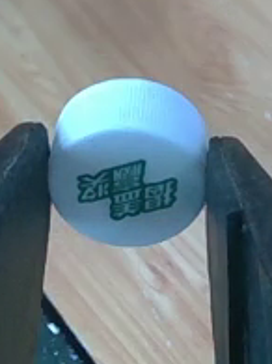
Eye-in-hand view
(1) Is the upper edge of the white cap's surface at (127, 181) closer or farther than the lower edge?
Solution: closer
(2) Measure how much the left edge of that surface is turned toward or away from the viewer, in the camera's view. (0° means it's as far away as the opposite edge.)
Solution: 3 degrees away from the viewer
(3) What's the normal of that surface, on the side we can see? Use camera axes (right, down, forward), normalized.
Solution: [-0.03, 0.64, -0.77]
